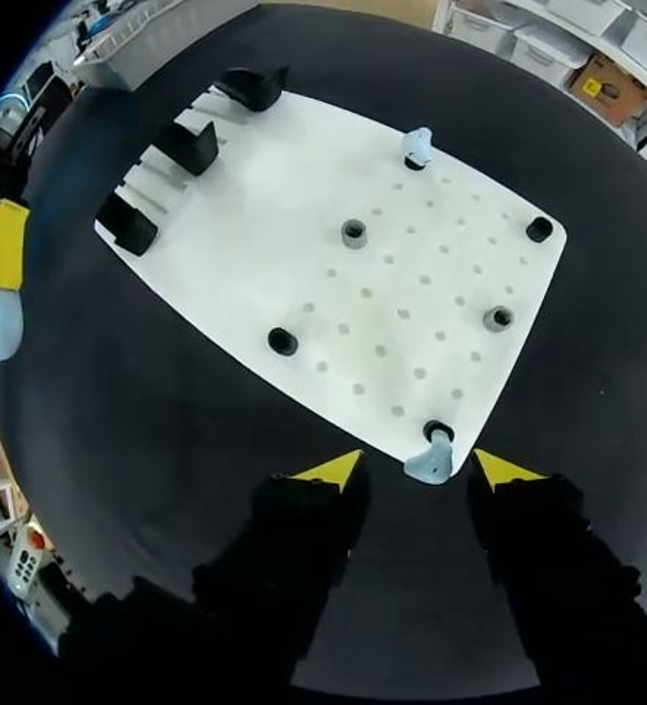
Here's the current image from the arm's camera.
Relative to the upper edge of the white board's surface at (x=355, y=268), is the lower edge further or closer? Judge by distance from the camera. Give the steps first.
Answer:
Normal (right, down, forward): [-0.17, -0.08, -0.98]
Result: closer
